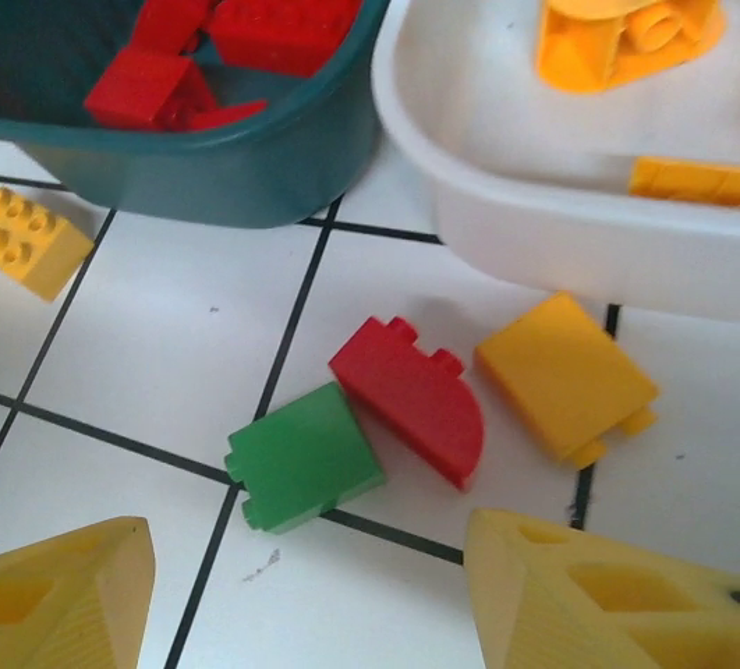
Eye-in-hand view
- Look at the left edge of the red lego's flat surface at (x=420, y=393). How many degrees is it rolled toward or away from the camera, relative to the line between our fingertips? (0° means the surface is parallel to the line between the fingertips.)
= 14° away
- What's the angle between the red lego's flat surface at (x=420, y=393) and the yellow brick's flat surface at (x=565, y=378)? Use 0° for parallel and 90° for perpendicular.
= 2°
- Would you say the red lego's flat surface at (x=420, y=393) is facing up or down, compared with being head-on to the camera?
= up
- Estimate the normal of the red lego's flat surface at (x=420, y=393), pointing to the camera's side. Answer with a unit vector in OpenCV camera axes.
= (-0.14, -0.40, -0.91)
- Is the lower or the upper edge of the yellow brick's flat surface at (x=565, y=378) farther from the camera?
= upper
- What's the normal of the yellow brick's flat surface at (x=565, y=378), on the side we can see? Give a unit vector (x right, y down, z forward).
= (-0.15, -0.37, -0.92)
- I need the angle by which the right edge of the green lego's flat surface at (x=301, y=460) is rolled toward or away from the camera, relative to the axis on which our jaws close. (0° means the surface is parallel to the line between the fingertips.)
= 15° toward
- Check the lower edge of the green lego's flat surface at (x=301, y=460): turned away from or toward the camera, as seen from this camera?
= toward
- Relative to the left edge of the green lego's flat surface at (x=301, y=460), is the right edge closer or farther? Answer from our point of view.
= closer
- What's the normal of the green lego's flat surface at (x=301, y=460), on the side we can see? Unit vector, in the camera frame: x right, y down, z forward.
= (-0.15, -0.37, -0.92)
